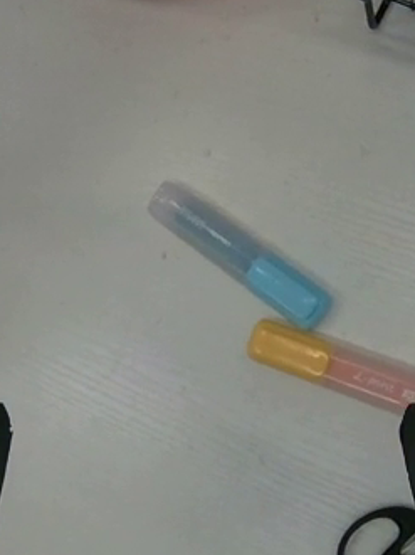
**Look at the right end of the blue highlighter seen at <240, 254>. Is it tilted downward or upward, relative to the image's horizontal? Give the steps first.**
Ends: right <323, 317>; left <156, 191>
Result: down

